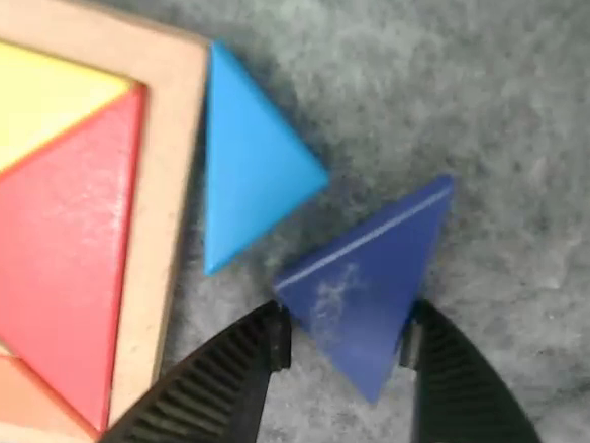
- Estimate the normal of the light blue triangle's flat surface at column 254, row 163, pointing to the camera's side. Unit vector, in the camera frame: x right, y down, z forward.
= x=-0.02, y=0.38, z=-0.92
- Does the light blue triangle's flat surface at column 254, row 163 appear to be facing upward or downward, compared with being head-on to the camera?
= Down
